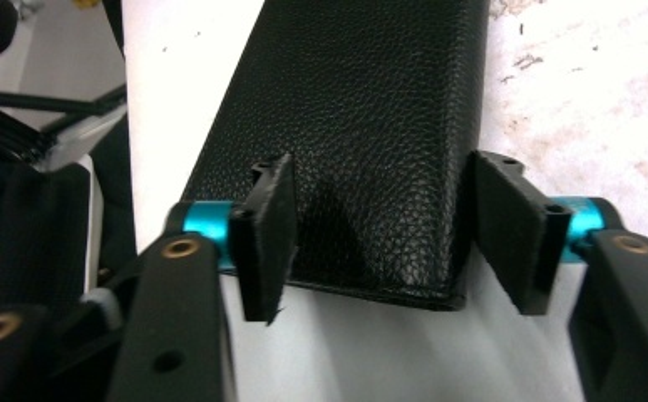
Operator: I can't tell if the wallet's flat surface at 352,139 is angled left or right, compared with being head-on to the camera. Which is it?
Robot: left
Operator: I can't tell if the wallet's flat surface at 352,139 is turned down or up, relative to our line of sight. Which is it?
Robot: up
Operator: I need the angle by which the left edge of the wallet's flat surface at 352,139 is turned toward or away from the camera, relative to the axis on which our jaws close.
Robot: away by 18°
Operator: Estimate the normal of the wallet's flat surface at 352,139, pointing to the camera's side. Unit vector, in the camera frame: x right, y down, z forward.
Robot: (-0.38, -0.40, -0.83)
